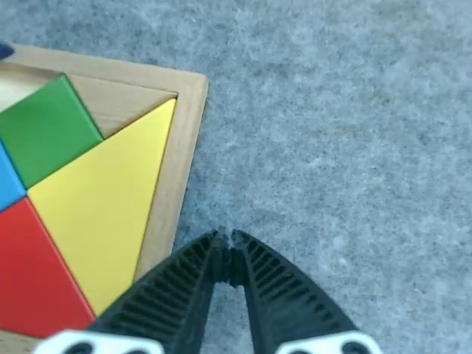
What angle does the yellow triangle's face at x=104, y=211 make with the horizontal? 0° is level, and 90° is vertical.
1 degree
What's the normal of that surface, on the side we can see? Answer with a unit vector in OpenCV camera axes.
x=-0.04, y=-0.17, z=-0.98
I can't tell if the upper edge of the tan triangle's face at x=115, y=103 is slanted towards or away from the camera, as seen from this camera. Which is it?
away
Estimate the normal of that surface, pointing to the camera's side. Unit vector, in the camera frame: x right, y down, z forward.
x=-0.05, y=-0.19, z=-0.98
